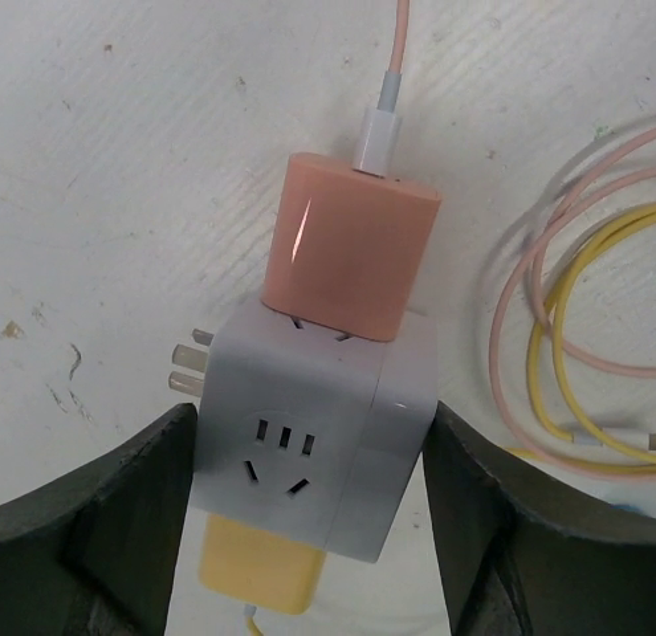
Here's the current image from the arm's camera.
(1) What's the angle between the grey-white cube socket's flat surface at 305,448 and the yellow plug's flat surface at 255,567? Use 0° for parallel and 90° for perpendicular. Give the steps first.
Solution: Normal (right, down, forward): (-0.12, 0.29, -0.95)
Other normal: (-0.11, 0.31, -0.95)
Result: 1 degree.
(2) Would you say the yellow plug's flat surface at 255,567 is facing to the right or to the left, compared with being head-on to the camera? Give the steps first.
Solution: Normal (right, down, forward): (-0.11, 0.31, -0.95)
Result: Left.
